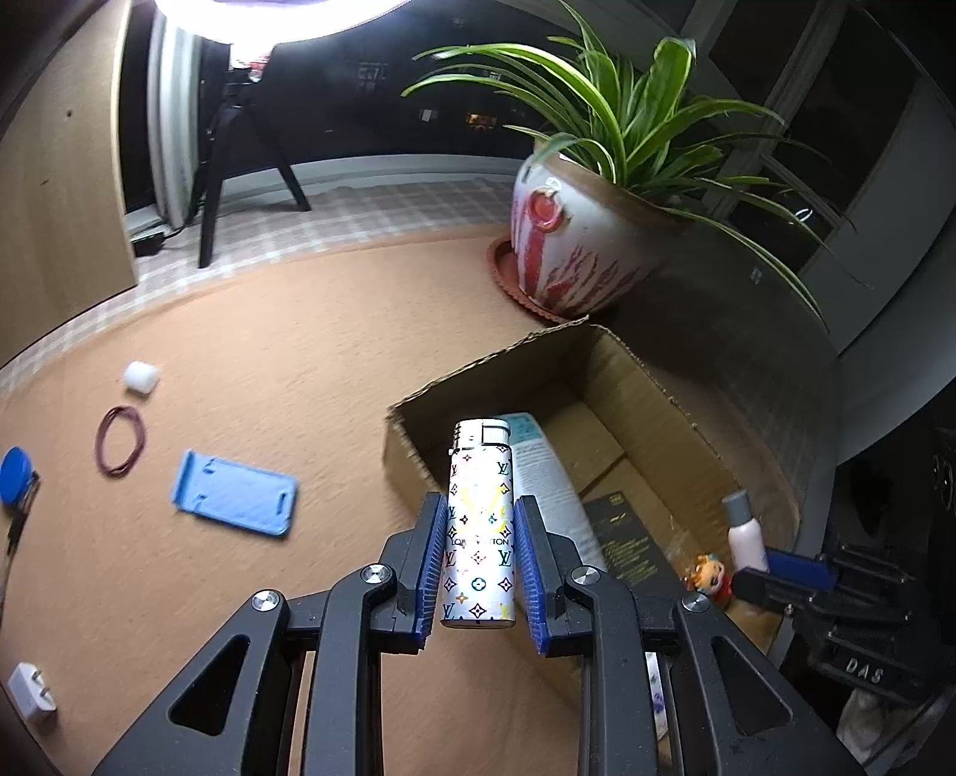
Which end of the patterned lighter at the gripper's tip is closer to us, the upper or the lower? the lower end
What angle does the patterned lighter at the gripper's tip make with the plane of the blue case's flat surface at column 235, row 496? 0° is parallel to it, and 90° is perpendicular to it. 3°
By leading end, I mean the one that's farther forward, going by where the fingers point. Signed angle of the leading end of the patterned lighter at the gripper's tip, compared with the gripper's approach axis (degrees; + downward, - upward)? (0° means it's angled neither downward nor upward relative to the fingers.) -38
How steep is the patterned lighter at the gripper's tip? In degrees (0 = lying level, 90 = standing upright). 2°
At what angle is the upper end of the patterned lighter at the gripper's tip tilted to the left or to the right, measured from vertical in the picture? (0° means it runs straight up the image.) to the right by 3°
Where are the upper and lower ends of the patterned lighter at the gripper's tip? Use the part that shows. column 485, row 418 and column 473, row 629
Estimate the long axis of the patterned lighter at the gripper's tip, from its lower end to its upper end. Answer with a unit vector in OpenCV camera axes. (0.06, -0.76, 0.64)
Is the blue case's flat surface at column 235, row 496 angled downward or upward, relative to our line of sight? upward
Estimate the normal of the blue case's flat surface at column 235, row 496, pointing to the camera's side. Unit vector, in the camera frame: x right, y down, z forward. (0.26, -0.57, -0.78)
